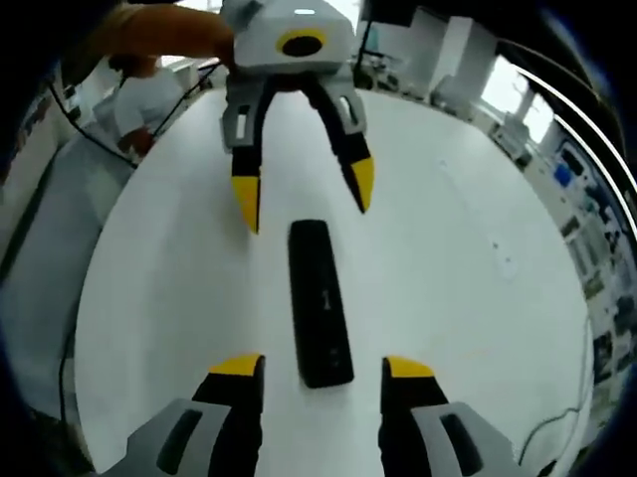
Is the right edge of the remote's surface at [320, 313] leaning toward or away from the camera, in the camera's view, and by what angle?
away from the camera by 5°
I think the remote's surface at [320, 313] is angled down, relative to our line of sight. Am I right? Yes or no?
no
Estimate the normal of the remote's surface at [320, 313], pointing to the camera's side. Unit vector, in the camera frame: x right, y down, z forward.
x=0.07, y=-0.58, z=-0.81
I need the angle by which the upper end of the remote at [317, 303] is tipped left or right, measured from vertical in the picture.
left by 7°
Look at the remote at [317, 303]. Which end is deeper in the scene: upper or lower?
the upper end
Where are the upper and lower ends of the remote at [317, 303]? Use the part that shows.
[307, 219] and [327, 387]
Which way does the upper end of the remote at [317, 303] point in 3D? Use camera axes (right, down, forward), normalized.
x=-0.12, y=-0.82, z=0.57
